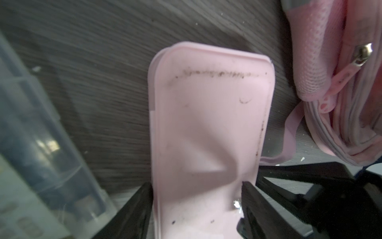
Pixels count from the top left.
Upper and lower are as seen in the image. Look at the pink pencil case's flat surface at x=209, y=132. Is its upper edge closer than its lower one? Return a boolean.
true

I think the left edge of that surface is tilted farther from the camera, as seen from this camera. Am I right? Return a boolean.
false

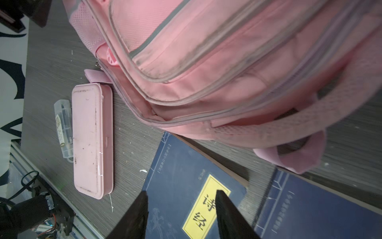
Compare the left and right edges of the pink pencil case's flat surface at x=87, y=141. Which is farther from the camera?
left

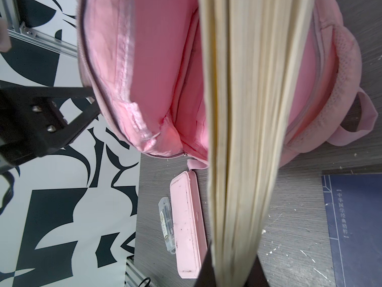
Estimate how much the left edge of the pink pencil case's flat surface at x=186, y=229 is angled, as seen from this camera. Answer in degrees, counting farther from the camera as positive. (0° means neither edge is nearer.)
58

